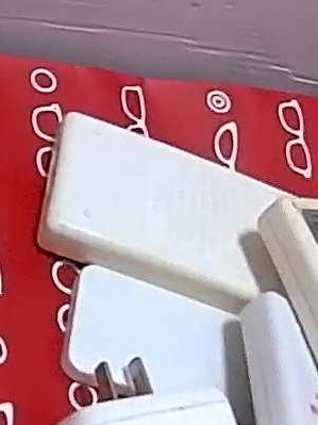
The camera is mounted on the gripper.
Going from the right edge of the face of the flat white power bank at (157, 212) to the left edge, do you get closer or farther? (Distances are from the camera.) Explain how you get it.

Normal (right, down, forward): x=0.36, y=-0.58, z=-0.73
Result: Closer.

